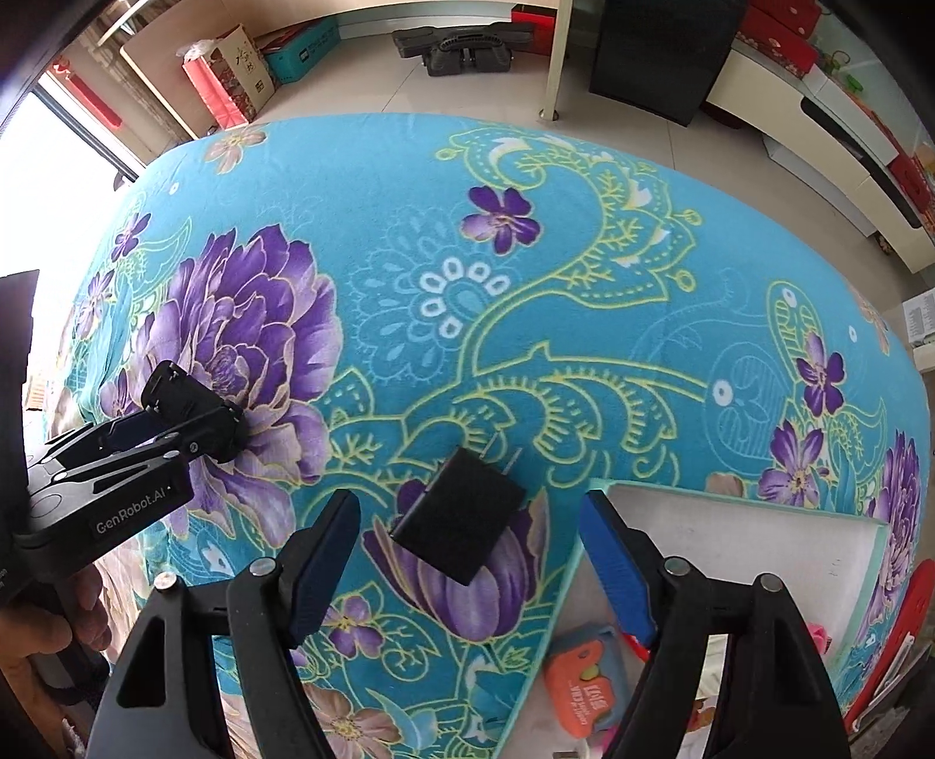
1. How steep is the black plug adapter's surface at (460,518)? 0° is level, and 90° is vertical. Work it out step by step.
Normal (right, down, forward): (0.04, -0.23, -0.97)
Up: (-0.07, -0.16, -0.98)
Result: 7 degrees
